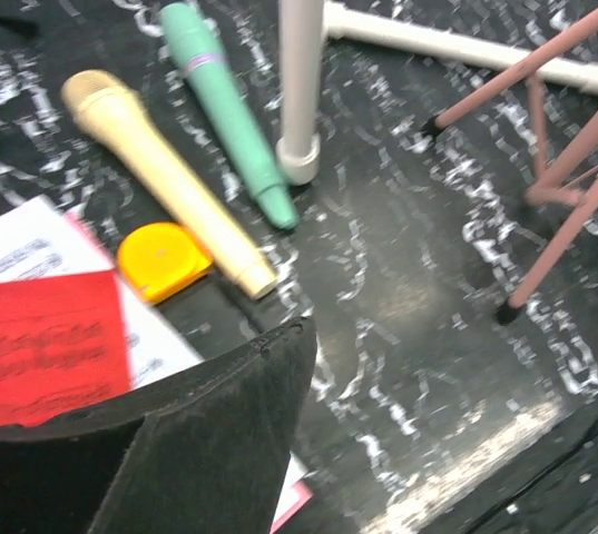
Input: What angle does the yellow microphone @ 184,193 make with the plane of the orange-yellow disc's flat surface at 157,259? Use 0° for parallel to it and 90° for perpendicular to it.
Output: 0°.
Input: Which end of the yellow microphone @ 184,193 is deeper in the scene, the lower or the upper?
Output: Upper.
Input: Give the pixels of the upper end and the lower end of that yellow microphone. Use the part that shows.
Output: 76,73 and 270,290
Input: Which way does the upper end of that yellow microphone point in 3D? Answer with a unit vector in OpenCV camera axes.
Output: x=-0.64, y=-0.74, z=0.21
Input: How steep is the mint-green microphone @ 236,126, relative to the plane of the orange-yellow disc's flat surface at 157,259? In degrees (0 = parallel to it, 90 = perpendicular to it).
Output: 0°.
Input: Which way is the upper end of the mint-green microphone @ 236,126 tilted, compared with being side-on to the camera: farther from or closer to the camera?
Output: Farther.
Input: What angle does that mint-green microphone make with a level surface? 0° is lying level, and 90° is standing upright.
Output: 4°.
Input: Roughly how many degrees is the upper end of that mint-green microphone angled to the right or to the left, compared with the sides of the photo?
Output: 28° left.
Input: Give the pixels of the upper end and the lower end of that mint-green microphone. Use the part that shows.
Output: 171,3 and 290,229
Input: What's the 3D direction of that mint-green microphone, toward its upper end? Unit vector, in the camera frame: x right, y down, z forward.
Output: x=-0.43, y=-0.87, z=0.24
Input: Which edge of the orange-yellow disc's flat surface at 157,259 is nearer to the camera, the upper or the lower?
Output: Lower.
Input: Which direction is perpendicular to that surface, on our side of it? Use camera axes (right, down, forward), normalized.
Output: x=-0.01, y=-0.27, z=-0.96
